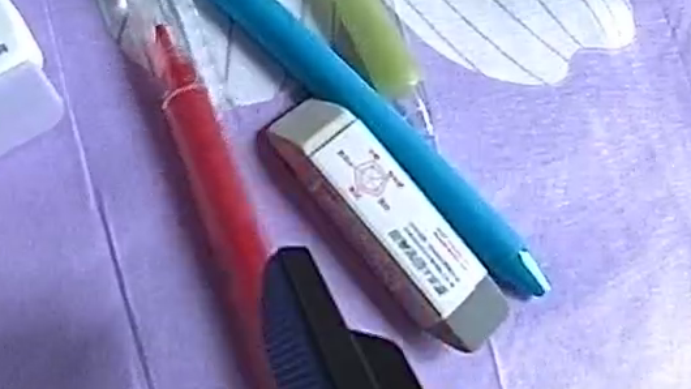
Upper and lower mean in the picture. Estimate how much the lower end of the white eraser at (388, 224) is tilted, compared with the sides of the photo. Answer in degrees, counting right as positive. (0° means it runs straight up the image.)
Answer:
39
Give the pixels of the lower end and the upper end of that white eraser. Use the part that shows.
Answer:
(482, 344) and (290, 106)
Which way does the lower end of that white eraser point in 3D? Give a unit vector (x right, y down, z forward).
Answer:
x=0.64, y=0.77, z=-0.03
